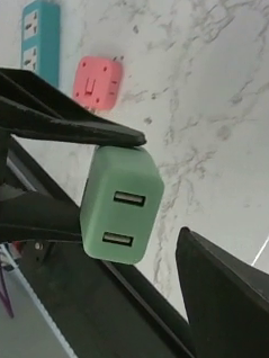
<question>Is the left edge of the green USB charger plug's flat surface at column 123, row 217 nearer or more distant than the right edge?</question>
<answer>nearer</answer>
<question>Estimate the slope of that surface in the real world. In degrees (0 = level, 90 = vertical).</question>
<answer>62°</answer>
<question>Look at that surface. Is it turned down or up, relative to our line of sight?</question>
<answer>down</answer>
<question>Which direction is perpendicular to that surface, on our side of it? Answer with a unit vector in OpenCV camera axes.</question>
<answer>[0.24, 0.32, -0.92]</answer>
